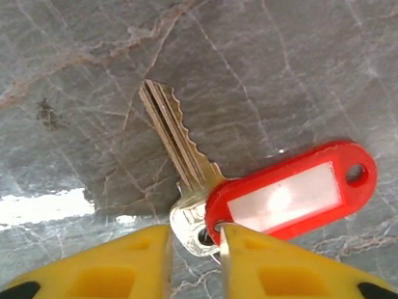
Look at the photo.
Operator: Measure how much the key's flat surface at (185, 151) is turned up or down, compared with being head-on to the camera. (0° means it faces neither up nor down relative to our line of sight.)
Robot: down by 23 degrees
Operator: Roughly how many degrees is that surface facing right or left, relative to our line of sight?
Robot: right by 6 degrees
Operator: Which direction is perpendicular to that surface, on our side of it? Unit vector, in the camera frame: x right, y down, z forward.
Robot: (0.13, 0.39, -0.91)
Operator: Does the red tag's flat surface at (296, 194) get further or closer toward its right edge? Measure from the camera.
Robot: further
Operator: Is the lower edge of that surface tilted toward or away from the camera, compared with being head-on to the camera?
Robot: away
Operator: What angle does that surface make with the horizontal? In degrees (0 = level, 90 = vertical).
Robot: 3 degrees
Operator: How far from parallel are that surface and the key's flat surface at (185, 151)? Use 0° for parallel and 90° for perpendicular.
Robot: 2 degrees
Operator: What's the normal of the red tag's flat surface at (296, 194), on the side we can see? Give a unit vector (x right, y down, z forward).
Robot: (0.10, 0.37, -0.92)
